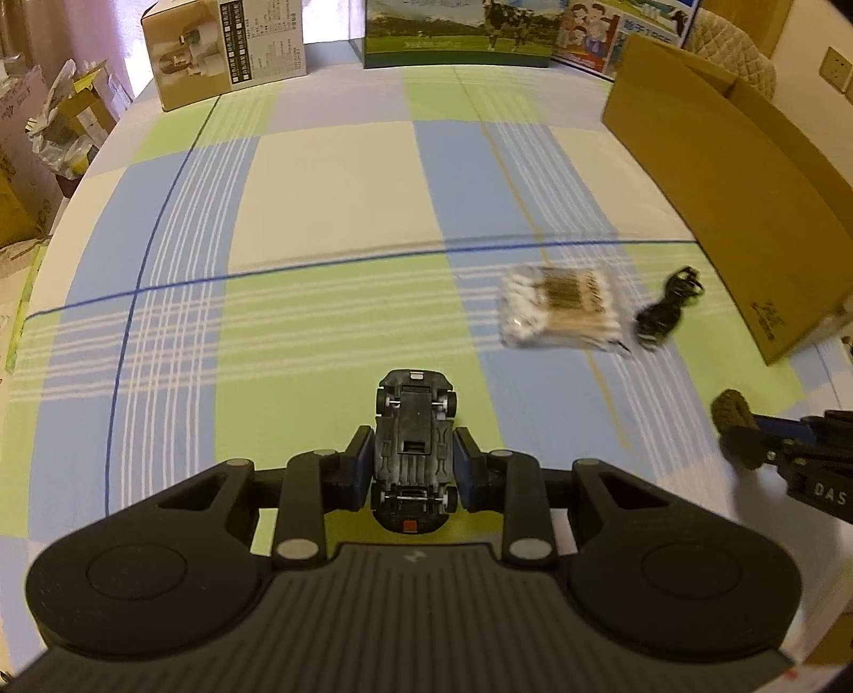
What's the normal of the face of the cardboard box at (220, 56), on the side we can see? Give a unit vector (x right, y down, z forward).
x=0.38, y=0.83, z=-0.40
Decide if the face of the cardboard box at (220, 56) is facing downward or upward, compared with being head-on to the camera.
Down.
